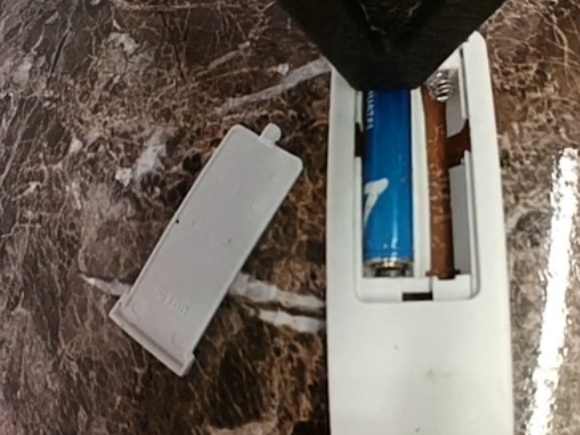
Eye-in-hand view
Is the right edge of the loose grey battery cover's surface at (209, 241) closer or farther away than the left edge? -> Closer
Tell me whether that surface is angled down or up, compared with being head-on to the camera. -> Up
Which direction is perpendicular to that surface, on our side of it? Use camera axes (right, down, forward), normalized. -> (-0.23, -0.23, -0.94)
